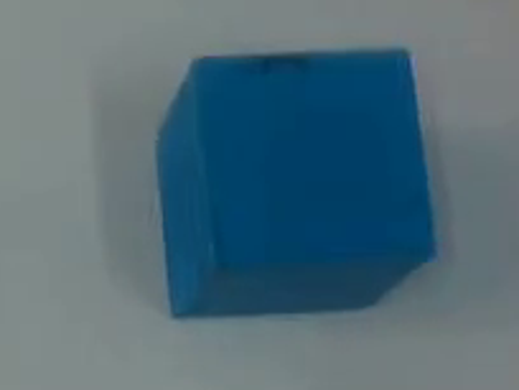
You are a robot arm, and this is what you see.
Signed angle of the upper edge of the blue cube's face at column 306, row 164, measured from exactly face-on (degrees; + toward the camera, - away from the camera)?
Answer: -21
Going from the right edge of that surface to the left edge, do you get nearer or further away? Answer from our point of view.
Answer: nearer
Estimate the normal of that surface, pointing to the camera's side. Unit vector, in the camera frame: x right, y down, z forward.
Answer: x=0.23, y=-0.33, z=-0.91
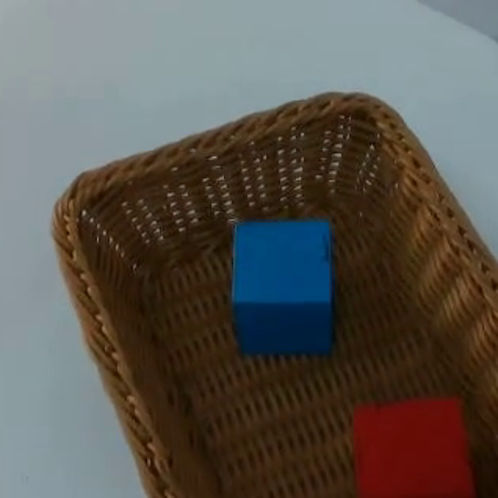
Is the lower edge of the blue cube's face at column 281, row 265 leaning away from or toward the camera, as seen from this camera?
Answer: toward the camera
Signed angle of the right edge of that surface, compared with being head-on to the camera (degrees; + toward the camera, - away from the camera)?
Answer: 3
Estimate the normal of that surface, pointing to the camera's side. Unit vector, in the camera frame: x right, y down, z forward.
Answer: x=-0.07, y=-0.59, z=-0.80
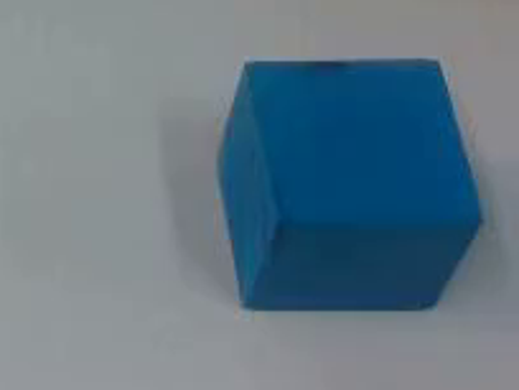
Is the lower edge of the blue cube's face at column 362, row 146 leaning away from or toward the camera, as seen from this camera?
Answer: toward the camera
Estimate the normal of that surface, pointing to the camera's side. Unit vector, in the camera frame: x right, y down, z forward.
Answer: x=0.18, y=-0.52, z=-0.84
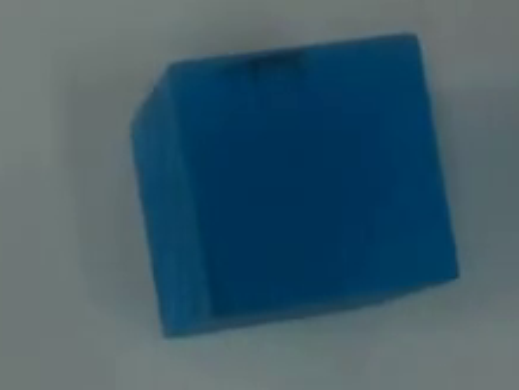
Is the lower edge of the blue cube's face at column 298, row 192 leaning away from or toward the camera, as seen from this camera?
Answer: toward the camera
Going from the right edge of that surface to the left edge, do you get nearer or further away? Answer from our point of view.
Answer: nearer
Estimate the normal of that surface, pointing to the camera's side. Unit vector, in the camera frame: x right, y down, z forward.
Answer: x=0.23, y=-0.20, z=-0.95
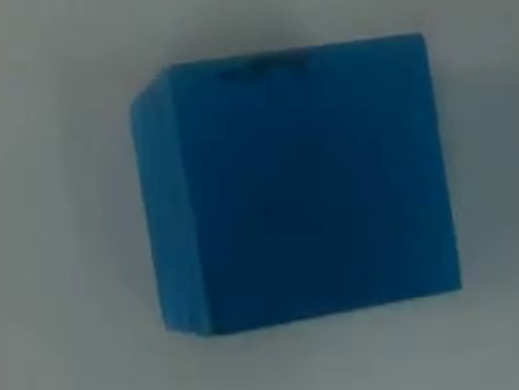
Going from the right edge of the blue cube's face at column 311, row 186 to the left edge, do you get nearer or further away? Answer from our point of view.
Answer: nearer
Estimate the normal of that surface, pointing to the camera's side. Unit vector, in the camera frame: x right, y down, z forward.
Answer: x=0.23, y=-0.09, z=-0.97
